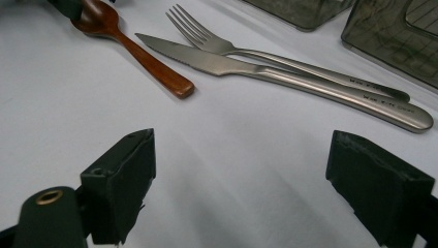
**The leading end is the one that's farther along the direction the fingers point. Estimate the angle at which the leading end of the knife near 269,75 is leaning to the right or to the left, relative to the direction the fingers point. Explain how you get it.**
Ends: left 134,42; right 436,117
Axis, right to left (right, down, forward): x=-0.90, y=-0.31, z=0.30
Fingers: x=-0.01, y=-0.31, z=0.95
Result: 67 degrees left.

